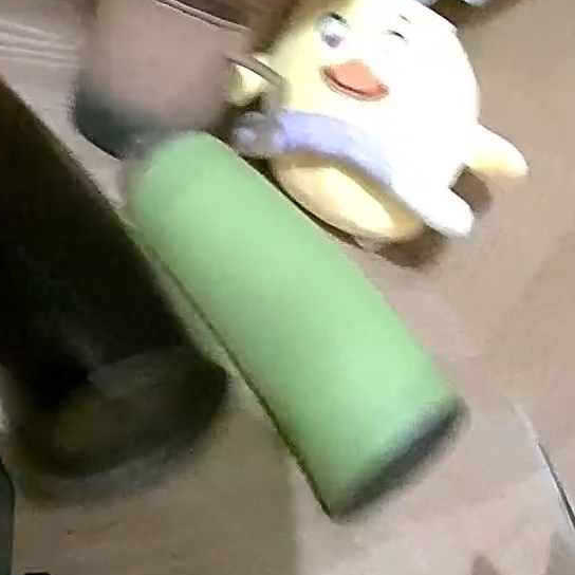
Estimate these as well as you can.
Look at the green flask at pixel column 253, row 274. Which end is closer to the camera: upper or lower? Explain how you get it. Ends: lower column 391, row 493; upper column 78, row 82
Axis, upper to lower (right, down, forward): x=0.57, y=0.69, z=-0.46
Result: The lower end
